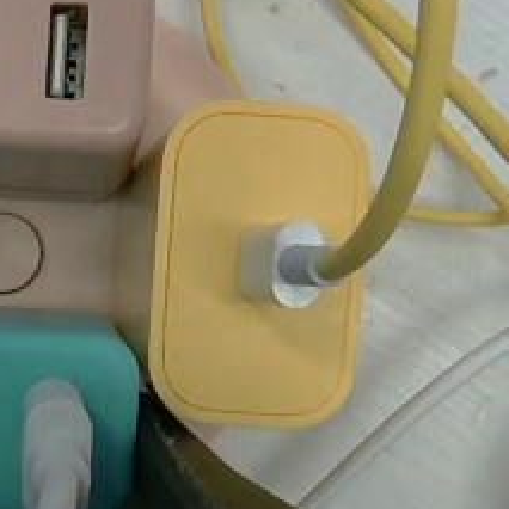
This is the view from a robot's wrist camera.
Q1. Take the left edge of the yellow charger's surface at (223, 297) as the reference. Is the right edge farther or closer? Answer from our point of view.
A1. Farther

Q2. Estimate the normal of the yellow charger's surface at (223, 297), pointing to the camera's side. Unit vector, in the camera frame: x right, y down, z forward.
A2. (0.24, -0.02, -0.97)

